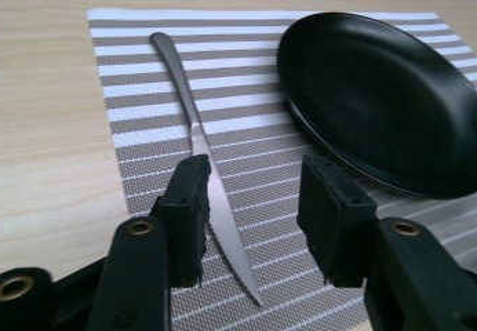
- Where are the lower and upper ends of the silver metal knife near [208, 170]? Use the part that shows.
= [252, 308] and [164, 30]
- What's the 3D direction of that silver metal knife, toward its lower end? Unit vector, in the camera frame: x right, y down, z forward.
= (0.31, 0.86, -0.40)
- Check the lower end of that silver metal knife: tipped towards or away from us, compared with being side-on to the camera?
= towards us
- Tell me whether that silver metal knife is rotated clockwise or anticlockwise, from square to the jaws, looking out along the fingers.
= anticlockwise
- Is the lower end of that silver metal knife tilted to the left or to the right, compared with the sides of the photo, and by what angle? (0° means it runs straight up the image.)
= to the right by 17°
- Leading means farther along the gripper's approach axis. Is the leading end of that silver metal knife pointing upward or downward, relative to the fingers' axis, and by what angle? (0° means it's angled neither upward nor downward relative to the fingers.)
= upward by 47°
